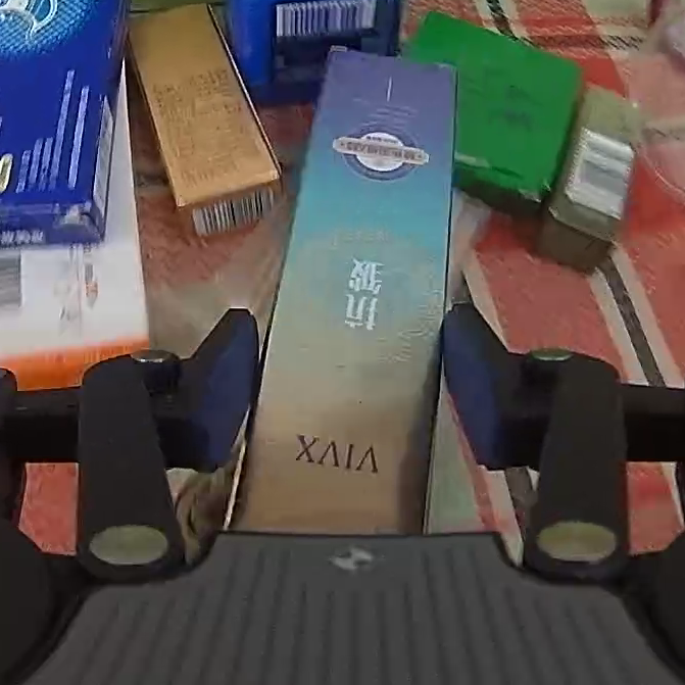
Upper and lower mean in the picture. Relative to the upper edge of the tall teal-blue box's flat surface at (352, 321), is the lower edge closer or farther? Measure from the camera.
closer

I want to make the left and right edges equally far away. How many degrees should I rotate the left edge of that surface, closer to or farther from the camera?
turn it farther from the camera by 5°

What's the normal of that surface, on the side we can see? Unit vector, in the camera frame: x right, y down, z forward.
x=0.06, y=-0.35, z=-0.93

